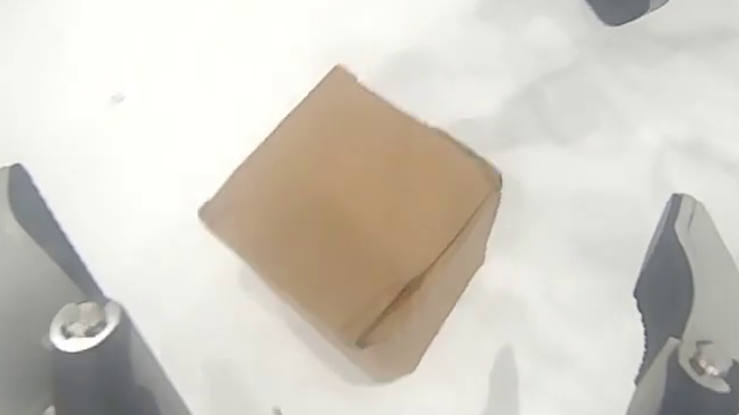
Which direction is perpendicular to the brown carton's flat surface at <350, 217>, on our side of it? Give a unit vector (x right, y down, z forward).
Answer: (-0.20, -0.36, -0.91)
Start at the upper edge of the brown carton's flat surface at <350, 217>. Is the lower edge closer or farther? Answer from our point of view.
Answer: Closer.
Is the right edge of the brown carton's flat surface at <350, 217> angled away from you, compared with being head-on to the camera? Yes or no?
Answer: No.
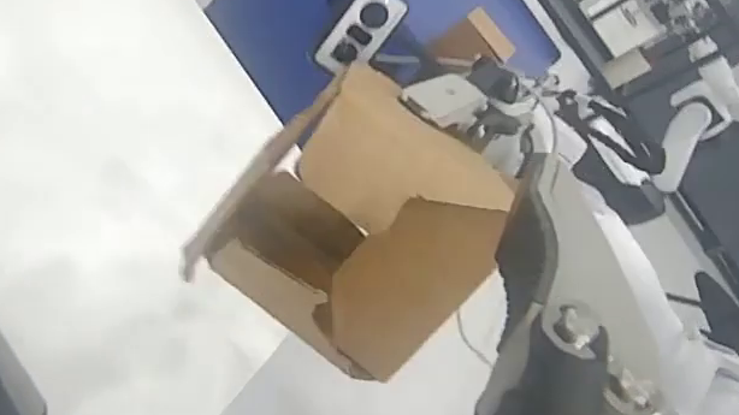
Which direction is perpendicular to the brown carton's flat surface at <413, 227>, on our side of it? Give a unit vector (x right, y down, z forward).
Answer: (-0.08, 0.37, -0.93)
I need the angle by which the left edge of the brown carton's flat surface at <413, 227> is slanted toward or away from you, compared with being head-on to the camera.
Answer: Away by 1 degree.
